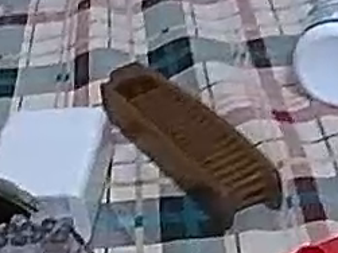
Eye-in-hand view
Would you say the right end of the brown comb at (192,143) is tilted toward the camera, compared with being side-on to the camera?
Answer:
yes
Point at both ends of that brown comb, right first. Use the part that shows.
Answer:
(274,213) and (110,75)
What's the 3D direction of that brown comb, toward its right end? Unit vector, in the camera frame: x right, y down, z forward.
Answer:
(0.50, 0.42, -0.76)
